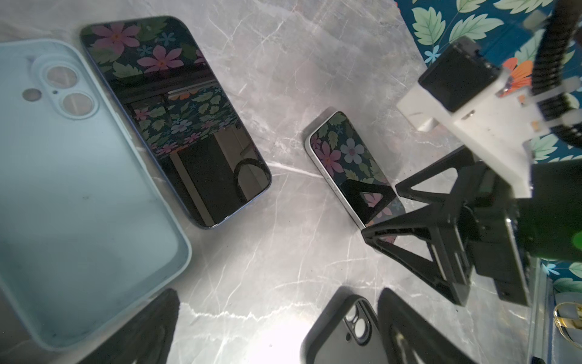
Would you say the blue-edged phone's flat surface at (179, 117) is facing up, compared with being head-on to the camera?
Yes.
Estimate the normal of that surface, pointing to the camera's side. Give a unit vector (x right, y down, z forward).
[0.52, -0.21, -0.83]
